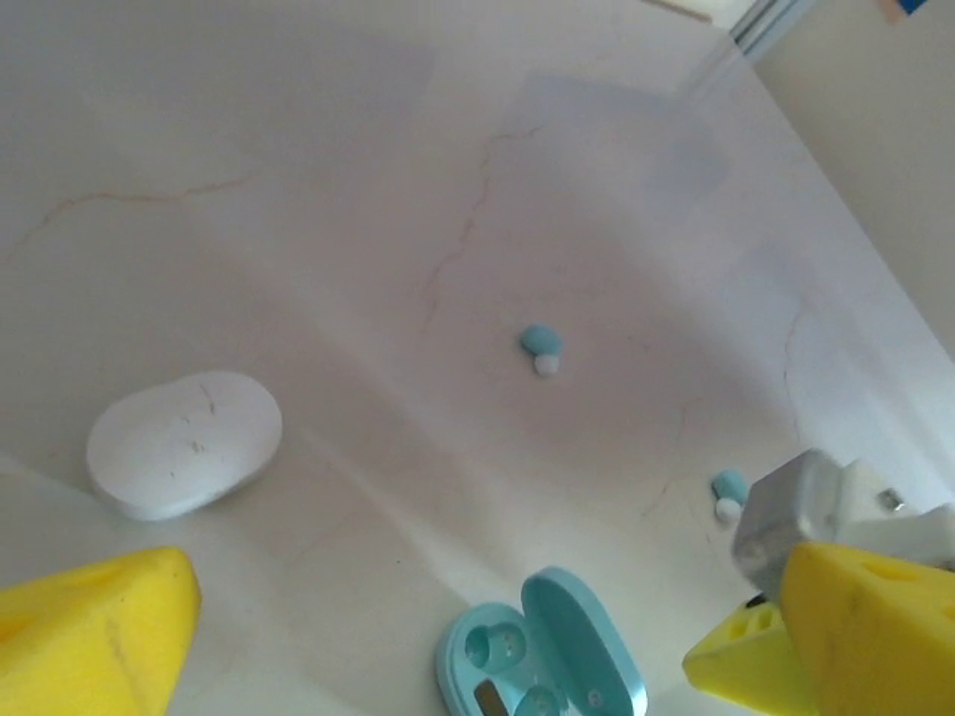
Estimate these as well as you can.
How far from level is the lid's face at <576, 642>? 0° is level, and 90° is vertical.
89°
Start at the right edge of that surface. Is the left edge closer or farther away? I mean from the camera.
farther away
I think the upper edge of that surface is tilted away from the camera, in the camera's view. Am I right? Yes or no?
no
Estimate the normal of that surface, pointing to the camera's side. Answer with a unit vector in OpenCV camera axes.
[-0.73, 0.27, -0.63]
